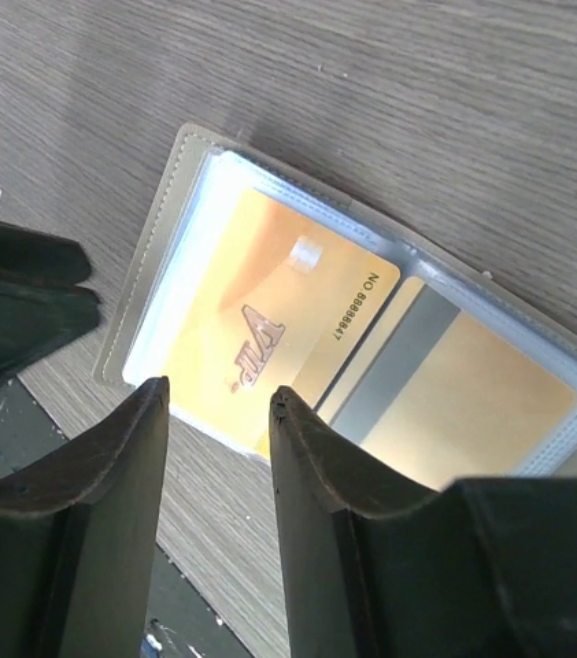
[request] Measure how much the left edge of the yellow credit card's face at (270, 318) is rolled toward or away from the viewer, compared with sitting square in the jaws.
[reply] 21° away from the viewer
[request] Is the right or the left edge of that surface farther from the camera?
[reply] the left edge
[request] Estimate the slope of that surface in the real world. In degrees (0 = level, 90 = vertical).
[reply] 21°
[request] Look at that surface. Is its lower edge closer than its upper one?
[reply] no
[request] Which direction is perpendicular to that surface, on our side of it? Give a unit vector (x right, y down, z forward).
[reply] x=-0.26, y=0.32, z=-0.91
